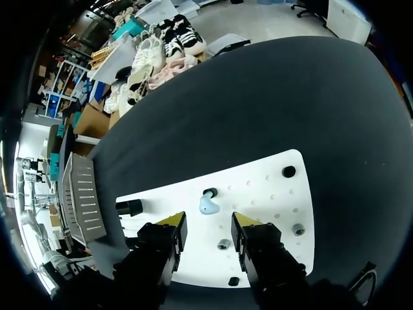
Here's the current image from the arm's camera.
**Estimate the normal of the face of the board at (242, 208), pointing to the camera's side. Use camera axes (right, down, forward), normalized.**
x=-0.39, y=-0.12, z=-0.91

